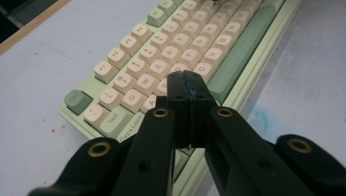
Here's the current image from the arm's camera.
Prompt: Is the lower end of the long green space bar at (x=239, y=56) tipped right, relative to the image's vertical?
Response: no

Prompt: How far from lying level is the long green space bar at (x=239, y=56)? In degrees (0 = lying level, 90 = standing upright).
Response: 1°

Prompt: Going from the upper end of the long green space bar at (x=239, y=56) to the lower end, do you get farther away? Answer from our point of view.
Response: no

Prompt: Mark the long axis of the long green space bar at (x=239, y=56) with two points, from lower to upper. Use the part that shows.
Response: (x=212, y=98) and (x=271, y=5)

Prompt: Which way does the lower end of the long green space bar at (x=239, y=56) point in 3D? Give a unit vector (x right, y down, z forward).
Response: [-0.56, 0.77, -0.31]

